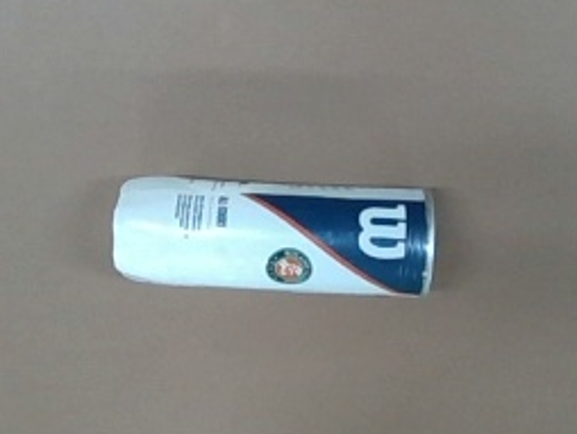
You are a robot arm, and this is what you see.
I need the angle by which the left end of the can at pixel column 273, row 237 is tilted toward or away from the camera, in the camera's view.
1° away

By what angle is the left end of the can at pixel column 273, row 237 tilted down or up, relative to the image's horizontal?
4° up

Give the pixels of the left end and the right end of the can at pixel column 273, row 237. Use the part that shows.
column 113, row 227 and column 433, row 248

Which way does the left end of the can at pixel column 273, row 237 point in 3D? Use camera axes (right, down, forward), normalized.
(-1.00, -0.07, 0.01)

